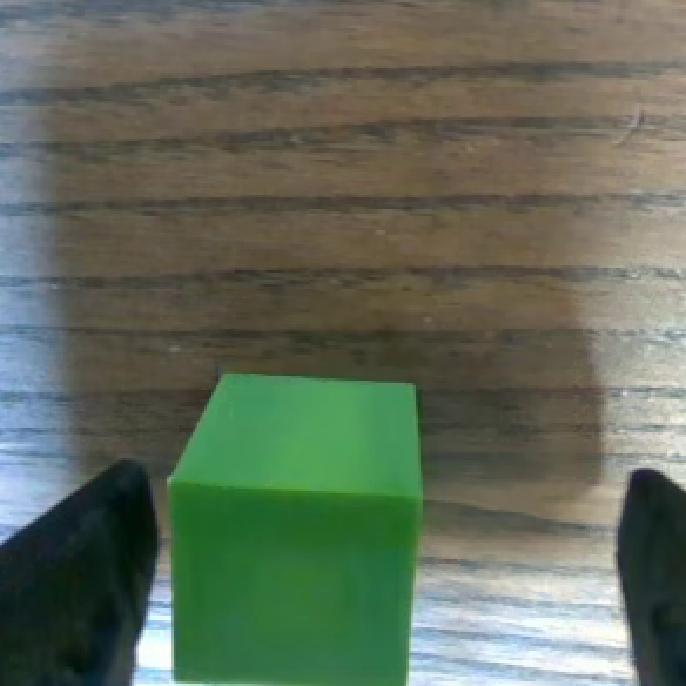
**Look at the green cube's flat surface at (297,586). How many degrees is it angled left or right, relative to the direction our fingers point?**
2 deg right

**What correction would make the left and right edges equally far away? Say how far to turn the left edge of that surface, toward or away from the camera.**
turn it 5 deg toward the camera

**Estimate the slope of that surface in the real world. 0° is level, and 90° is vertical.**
0 deg

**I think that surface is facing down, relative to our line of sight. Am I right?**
yep

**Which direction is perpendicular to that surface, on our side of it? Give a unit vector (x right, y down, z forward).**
[-0.03, 0.34, -0.94]

